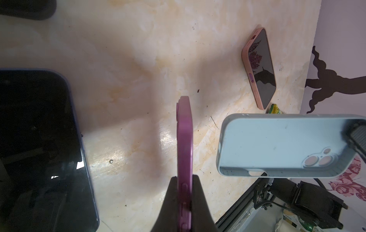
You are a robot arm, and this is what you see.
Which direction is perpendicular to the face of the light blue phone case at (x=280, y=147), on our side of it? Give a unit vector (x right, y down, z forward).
x=0.01, y=0.47, z=-0.89

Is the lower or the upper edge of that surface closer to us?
Upper.

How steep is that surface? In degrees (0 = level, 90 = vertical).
37°.

